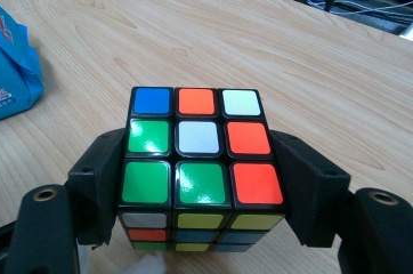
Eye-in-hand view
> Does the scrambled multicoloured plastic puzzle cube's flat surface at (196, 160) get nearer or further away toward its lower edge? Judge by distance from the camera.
Nearer
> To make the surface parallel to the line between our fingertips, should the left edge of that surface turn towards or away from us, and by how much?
0°
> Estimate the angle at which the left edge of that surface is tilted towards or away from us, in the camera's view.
6° towards
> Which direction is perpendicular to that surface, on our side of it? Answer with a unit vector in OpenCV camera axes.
[0.12, -0.58, -0.81]
